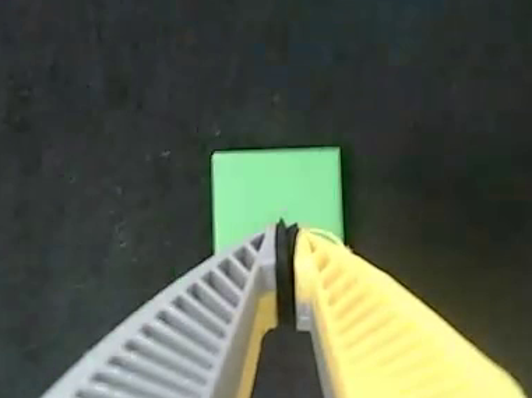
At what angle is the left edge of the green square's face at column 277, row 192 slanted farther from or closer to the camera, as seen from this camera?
4° farther

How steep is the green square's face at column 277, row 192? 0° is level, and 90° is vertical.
1°

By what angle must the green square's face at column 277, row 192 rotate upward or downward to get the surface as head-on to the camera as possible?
turn it 2° up

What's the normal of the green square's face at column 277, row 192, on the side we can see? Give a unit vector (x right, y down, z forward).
x=-0.09, y=0.04, z=-0.99

